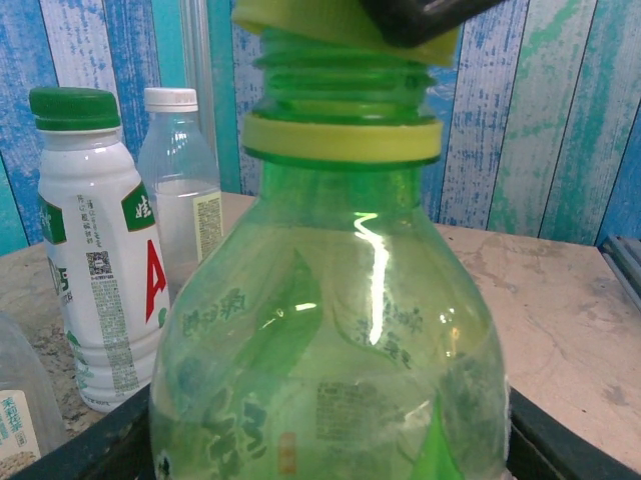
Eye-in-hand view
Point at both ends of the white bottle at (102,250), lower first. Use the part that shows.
(128,404) and (77,88)
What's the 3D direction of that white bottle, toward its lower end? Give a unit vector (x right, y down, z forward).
(-0.01, 0.96, 0.29)
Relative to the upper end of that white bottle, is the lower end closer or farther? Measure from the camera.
farther
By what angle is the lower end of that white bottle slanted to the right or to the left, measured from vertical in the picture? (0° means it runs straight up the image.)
to the right by 9°
